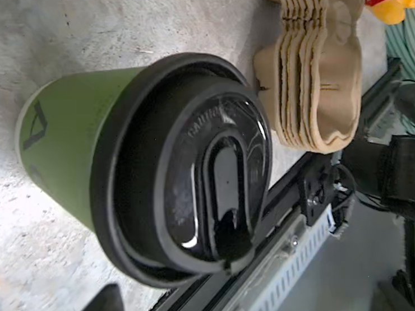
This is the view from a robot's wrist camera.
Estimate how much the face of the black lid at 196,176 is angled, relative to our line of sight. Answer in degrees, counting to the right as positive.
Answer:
43
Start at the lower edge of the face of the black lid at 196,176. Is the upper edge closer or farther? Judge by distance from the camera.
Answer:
Closer.
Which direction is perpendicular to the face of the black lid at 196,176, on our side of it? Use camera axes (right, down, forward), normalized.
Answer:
x=0.69, y=0.14, z=-0.71
